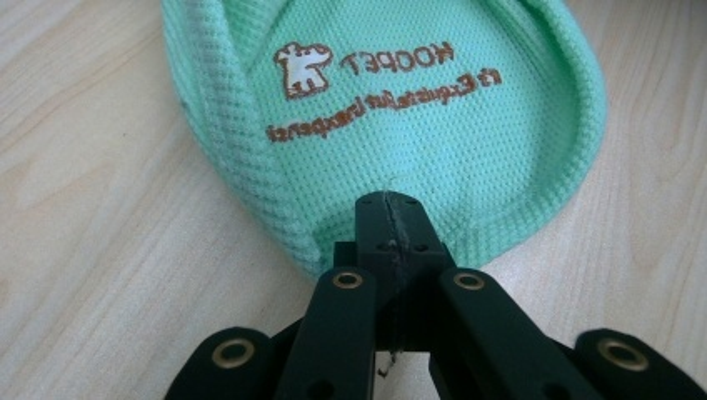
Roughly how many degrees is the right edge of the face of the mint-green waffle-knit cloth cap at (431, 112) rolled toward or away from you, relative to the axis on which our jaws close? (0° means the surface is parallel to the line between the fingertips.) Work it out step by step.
Normal (right, down, forward): [0.13, -0.31, -0.94]
Line between the fingertips: [1.00, 0.00, 0.00]
Result: 7 deg away
